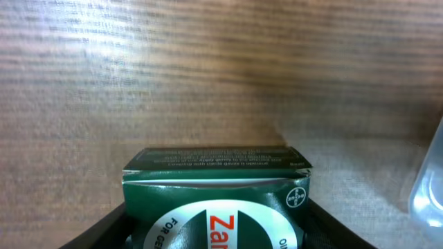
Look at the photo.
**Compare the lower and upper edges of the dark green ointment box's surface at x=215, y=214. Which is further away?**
Lower

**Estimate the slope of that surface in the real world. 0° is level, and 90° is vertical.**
3 degrees

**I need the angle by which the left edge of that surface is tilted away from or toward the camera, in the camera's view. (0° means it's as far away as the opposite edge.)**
2 degrees away

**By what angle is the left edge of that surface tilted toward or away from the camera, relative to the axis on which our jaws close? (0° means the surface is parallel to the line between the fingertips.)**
0 degrees

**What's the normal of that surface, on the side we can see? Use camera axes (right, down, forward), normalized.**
[0.00, 0.27, -0.96]

